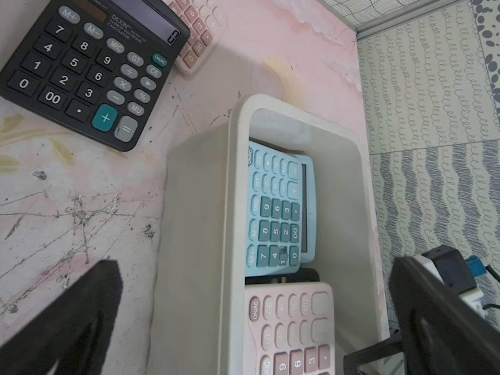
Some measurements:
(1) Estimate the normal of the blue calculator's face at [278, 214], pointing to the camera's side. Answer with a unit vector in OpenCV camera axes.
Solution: x=0.71, y=-0.03, z=-0.70
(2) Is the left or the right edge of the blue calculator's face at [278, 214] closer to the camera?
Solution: Left.
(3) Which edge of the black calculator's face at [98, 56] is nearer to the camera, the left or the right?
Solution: Left.
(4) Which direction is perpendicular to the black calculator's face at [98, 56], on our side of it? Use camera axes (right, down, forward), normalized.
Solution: x=0.68, y=0.10, z=-0.73
